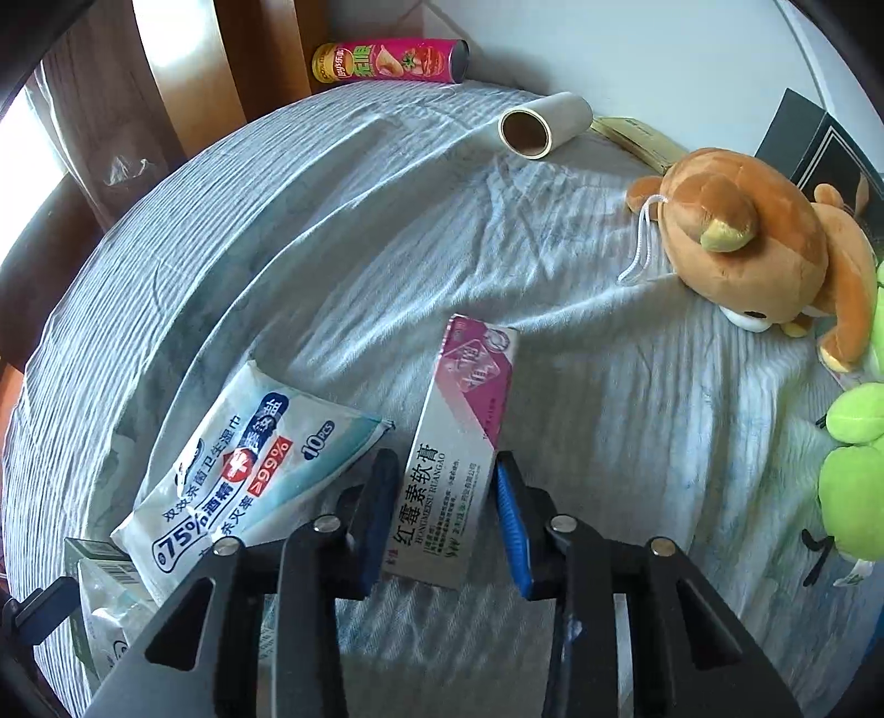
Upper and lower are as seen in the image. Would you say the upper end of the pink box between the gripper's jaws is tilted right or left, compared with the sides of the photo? right
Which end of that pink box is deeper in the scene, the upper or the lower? the upper end
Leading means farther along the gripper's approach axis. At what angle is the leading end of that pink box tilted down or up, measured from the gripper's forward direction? 49° up
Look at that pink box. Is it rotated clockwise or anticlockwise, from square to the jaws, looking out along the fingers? clockwise
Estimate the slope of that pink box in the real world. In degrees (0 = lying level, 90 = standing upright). 1°
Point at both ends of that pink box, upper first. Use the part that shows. [483, 320] and [419, 581]
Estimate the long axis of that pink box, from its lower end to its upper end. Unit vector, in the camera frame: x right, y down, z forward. (0.24, -0.85, 0.47)
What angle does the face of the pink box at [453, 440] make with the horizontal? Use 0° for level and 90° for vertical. 3°
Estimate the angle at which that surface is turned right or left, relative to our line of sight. 4° right
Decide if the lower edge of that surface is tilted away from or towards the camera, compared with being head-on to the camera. towards the camera
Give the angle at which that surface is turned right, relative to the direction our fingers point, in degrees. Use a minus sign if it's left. 3
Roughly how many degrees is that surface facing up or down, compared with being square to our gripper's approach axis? 41° up
